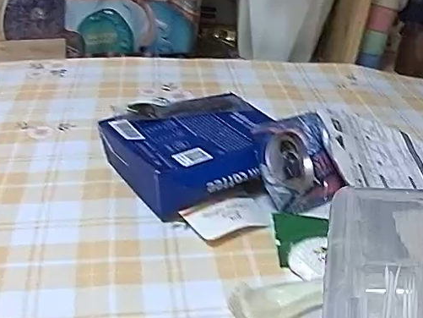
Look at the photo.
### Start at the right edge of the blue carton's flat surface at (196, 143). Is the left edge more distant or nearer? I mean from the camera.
Nearer.

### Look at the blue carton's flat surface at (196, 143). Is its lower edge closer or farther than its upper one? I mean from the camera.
Closer.

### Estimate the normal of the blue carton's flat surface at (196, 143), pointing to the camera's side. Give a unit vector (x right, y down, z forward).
x=0.10, y=-0.84, z=-0.53

